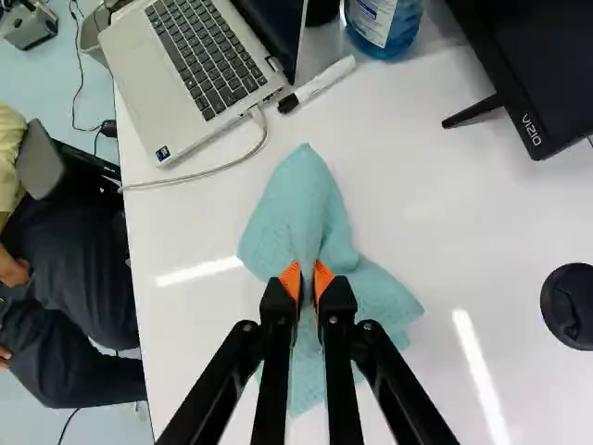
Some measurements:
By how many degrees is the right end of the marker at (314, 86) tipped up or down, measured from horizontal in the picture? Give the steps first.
Ends: right (355, 60); left (278, 110)
Result: 33° up
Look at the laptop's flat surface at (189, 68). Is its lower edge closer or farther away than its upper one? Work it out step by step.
Normal (right, down, forward): (-0.17, -0.21, -0.96)
Result: closer
